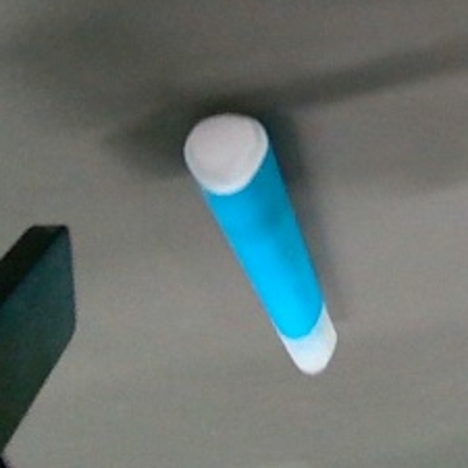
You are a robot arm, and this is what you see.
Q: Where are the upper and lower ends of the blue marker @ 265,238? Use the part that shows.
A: 210,116 and 324,369
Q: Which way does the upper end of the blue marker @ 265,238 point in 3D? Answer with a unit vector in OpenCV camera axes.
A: [-0.23, -0.41, -0.88]
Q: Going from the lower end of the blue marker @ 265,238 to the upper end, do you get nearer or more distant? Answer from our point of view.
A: Nearer
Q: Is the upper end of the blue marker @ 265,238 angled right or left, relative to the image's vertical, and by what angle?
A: 24 degrees left
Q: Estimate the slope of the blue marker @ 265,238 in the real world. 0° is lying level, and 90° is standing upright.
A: 2 degrees
